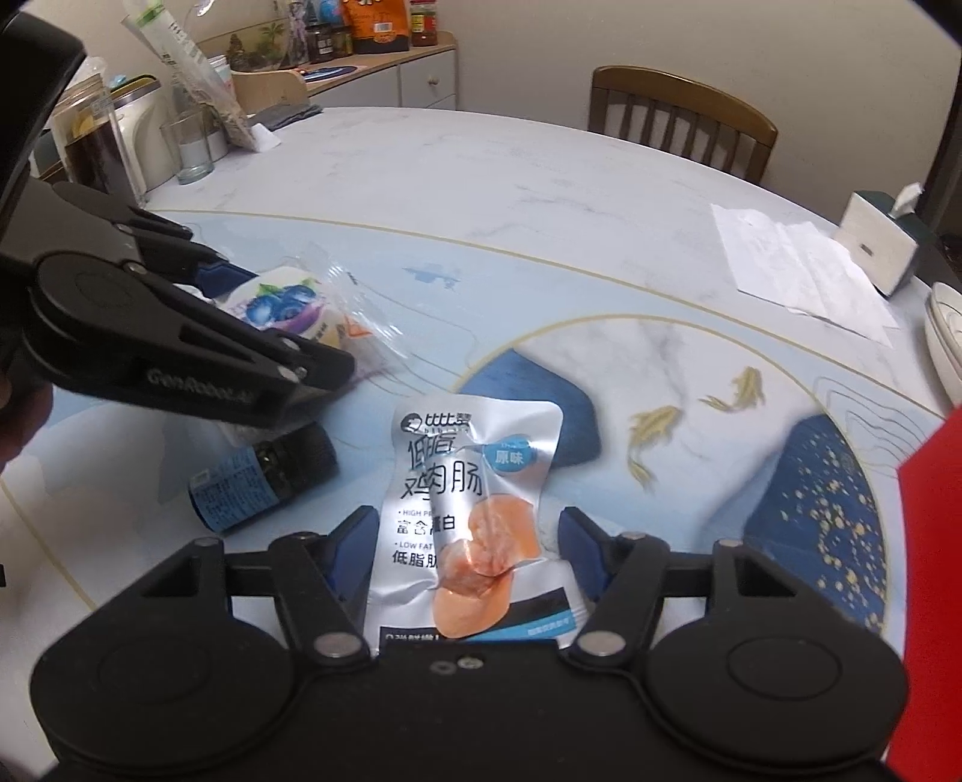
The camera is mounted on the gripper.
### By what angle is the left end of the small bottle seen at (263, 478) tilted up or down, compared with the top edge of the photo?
down by 26 deg

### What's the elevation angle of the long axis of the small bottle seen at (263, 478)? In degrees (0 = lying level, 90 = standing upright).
5 deg

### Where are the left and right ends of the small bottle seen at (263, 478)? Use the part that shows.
(195, 511) and (332, 445)

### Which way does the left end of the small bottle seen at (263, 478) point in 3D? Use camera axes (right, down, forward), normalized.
[-0.81, 0.38, -0.44]

